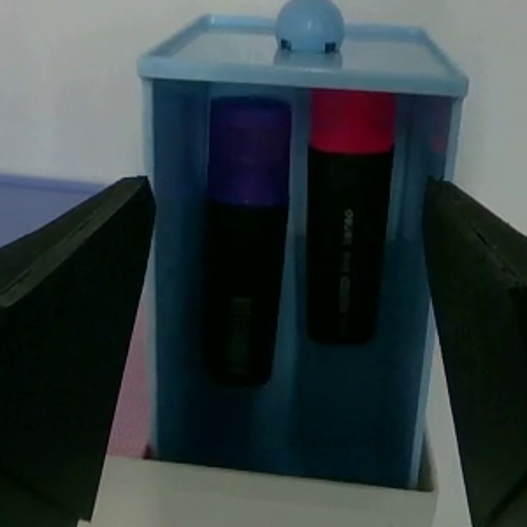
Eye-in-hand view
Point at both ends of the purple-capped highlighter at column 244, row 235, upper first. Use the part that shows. column 256, row 96 and column 233, row 384
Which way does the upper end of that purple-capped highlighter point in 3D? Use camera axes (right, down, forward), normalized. x=0.07, y=-0.92, z=-0.39
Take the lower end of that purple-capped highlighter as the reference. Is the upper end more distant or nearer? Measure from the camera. nearer
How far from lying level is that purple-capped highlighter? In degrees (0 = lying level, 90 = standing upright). 8 degrees
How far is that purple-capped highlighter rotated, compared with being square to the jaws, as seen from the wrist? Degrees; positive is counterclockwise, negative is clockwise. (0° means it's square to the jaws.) -8
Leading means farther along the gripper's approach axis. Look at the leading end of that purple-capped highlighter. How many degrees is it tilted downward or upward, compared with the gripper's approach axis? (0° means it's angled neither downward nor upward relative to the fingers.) 50 degrees up
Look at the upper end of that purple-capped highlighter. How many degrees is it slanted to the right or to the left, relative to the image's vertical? 5 degrees right
